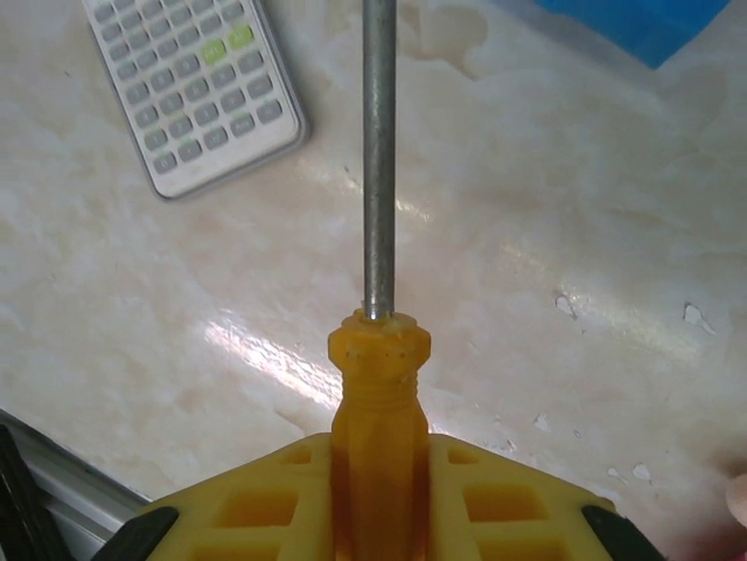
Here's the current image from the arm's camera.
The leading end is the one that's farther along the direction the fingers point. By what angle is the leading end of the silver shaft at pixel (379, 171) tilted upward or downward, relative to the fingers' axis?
74° up
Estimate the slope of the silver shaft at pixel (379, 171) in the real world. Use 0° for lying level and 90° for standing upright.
3°
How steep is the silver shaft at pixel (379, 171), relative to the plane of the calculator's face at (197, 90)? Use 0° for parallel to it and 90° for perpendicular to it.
3°
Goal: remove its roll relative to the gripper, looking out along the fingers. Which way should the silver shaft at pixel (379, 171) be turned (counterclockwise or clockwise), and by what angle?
0°
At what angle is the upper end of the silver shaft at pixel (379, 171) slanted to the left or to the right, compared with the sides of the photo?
0°
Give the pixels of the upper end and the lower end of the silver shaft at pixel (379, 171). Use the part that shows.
(380, 0) and (379, 318)
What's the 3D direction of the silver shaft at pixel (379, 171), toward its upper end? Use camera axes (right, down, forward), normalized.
x=0.00, y=-0.99, z=-0.17
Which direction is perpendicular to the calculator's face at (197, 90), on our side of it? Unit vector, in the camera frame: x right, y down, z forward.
x=-0.18, y=0.11, z=-0.98
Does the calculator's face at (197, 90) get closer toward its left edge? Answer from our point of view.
no
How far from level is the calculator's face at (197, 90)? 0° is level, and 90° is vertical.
1°
